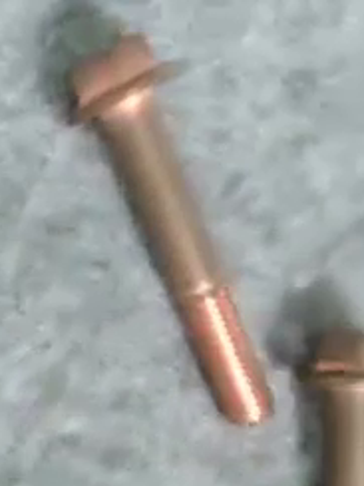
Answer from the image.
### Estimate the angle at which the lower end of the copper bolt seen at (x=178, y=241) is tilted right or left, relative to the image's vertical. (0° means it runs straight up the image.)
Right by 22°.

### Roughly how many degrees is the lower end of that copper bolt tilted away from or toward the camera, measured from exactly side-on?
Away by 8°.

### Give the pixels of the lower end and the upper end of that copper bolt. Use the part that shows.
(x=253, y=424) and (x=100, y=49)

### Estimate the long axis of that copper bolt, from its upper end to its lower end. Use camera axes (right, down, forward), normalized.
(0.39, 0.91, 0.14)

